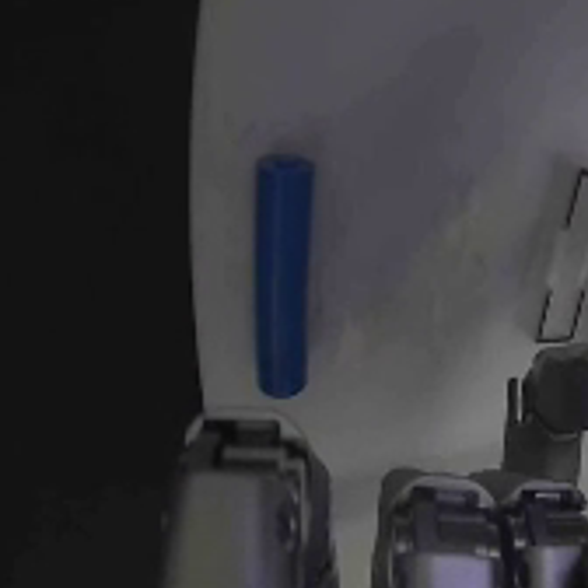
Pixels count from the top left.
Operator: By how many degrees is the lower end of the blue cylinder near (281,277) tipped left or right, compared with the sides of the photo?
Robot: 2° left
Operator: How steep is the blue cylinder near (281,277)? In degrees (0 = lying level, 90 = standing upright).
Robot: 2°
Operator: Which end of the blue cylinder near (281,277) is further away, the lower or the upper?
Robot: the lower end
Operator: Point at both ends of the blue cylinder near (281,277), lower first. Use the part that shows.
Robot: (280,397) and (289,156)
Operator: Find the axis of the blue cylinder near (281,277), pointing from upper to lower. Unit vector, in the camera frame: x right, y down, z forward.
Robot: [-0.04, 0.91, 0.42]
